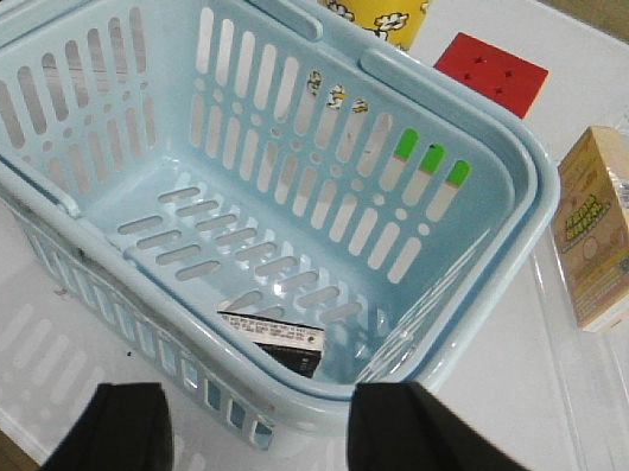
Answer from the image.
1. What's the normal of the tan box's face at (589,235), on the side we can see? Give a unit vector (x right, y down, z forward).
x=-0.98, y=-0.12, z=-0.18
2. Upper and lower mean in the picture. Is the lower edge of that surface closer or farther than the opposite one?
closer
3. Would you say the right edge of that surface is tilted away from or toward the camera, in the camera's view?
toward
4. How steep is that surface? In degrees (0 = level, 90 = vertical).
89°
